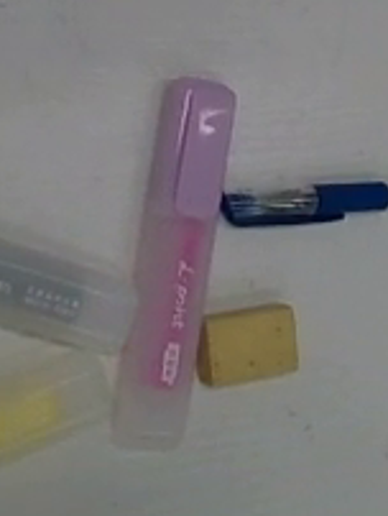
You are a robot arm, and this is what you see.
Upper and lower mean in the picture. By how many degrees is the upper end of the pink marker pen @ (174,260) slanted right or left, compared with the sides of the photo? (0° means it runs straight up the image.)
right by 8 degrees
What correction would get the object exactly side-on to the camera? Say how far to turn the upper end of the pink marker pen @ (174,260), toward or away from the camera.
turn it away from the camera by 1 degree
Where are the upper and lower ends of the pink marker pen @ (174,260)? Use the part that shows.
(199,79) and (147,449)
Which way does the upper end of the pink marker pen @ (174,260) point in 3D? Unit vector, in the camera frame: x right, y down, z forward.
[0.14, -0.99, -0.02]
